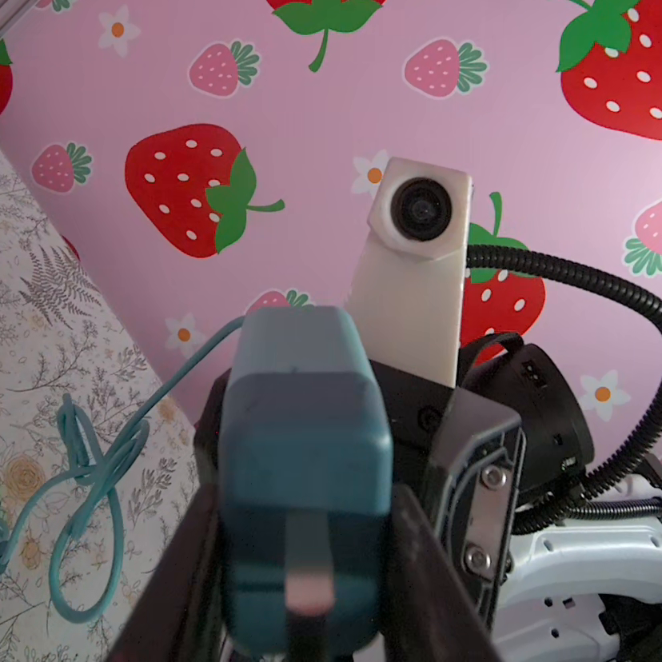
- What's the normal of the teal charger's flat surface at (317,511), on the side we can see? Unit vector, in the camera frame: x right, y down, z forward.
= x=0.06, y=0.30, z=-0.95
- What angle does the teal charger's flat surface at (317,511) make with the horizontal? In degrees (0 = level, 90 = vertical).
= 82°
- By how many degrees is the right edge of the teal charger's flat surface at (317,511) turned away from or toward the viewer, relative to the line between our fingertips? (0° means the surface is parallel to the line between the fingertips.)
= 0°
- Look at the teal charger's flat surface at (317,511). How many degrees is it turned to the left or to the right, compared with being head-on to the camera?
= Right by 2°
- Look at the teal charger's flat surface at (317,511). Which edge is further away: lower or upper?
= Lower
